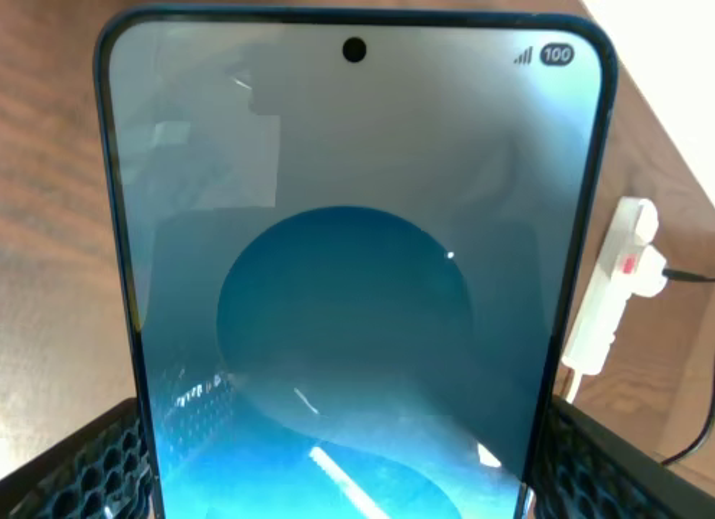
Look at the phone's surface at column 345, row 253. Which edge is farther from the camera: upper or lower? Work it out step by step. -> Normal (right, down, forward): x=0.02, y=0.32, z=-0.95
Result: Lower
